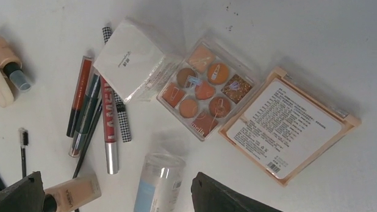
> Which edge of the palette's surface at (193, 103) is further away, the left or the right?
the left edge
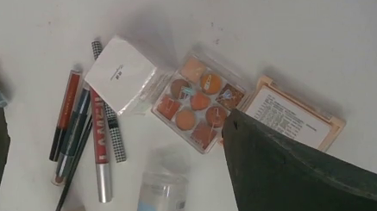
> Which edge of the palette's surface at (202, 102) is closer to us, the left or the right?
the right edge
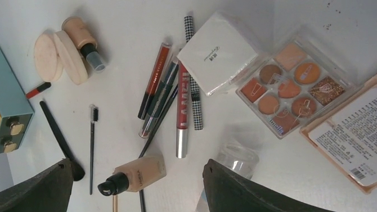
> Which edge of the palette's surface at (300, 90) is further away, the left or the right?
the left edge
